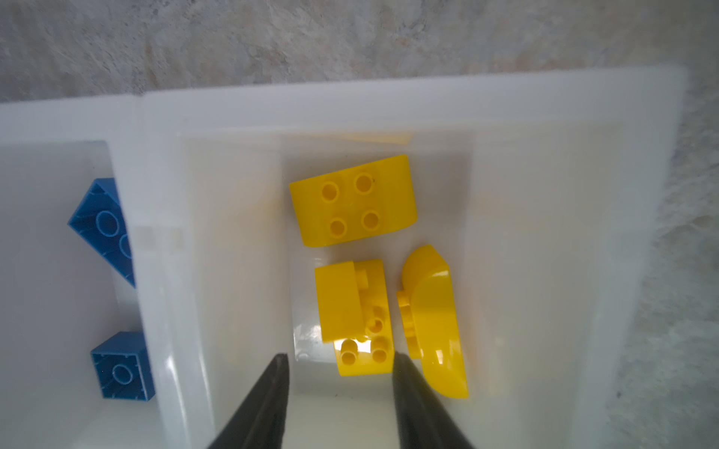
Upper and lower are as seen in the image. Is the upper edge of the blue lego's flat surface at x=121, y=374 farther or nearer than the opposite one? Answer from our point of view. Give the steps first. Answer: Normal (right, down, forward): x=-0.02, y=0.14, z=-0.99
Result: Nearer
